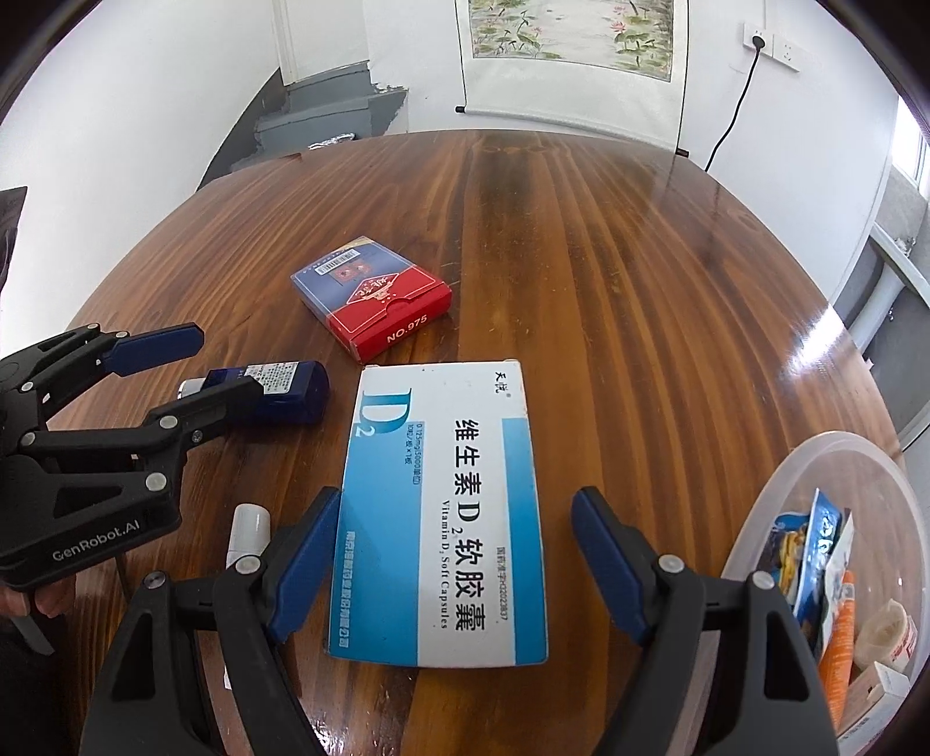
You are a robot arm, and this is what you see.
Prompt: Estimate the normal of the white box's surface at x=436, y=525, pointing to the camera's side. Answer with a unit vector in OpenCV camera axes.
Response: [-0.04, -0.63, -0.78]

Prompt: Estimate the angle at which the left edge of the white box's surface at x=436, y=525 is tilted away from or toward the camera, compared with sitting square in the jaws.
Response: 3° away from the camera

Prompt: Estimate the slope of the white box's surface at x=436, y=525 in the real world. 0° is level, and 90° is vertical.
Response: 0°

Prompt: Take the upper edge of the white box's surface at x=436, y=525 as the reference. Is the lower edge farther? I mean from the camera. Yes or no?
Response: no

